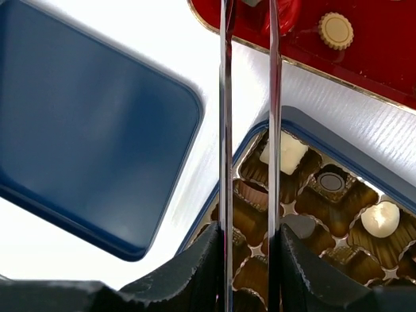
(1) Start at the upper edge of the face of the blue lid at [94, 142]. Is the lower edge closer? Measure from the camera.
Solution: No.
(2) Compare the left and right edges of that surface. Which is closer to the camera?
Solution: The right edge.
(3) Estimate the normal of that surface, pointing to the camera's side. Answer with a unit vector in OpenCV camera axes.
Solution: x=-0.32, y=0.32, z=-0.89
